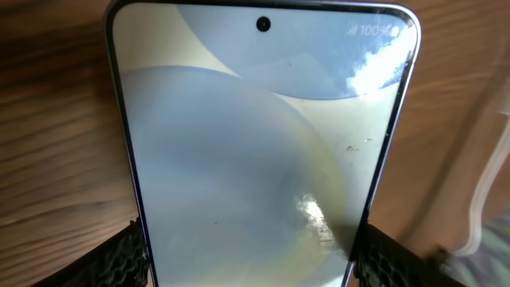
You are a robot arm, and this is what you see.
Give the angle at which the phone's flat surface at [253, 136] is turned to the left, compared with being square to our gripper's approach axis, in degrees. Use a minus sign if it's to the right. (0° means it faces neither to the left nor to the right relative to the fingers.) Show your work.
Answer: Normal (right, down, forward): (0.02, 0.40, -0.92)
Fingers: (0.01, -0.44, 0.90)
Result: -2
